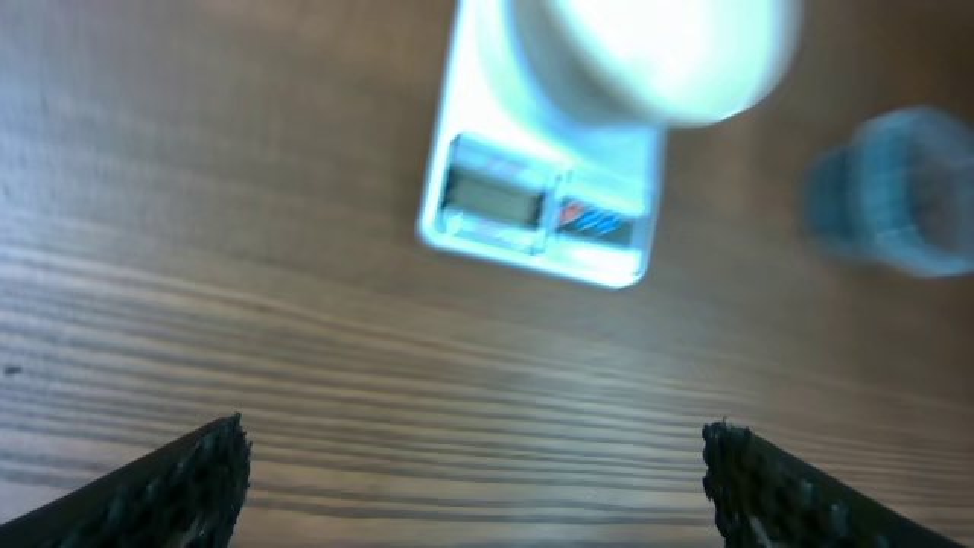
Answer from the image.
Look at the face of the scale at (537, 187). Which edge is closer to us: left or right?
left
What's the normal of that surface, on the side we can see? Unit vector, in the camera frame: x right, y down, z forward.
[0.41, 0.03, -0.91]
